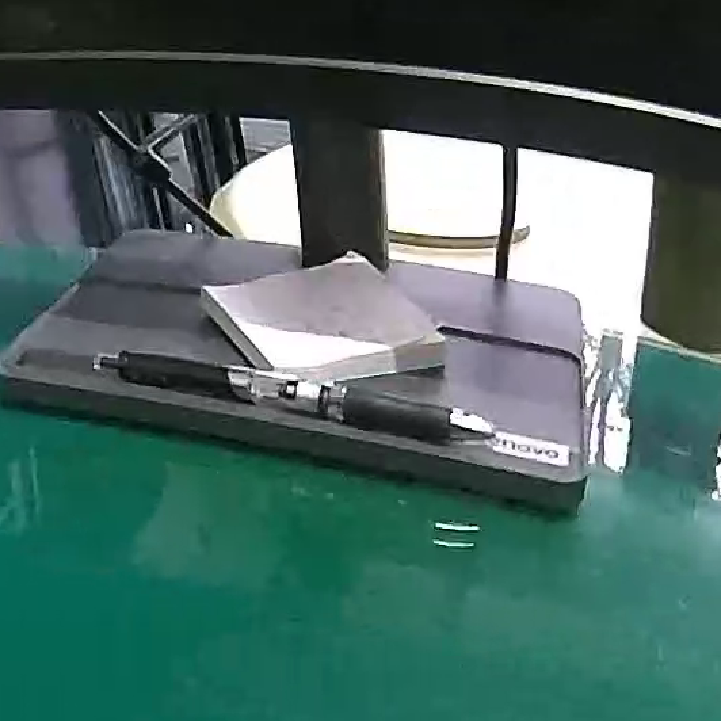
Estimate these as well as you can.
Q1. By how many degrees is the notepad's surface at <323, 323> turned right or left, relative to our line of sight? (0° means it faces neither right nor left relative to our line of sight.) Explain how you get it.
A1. Normal (right, down, forward): (0.06, -0.88, -0.46)
Result: right by 4 degrees

